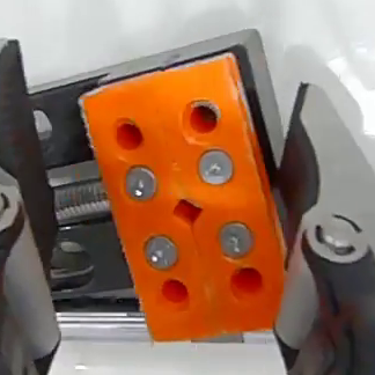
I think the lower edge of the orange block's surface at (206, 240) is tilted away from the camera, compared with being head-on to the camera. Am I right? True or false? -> true
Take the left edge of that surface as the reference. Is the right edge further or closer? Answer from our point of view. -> closer
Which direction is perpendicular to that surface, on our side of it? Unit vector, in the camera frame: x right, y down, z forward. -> x=-0.17, y=0.37, z=-0.91
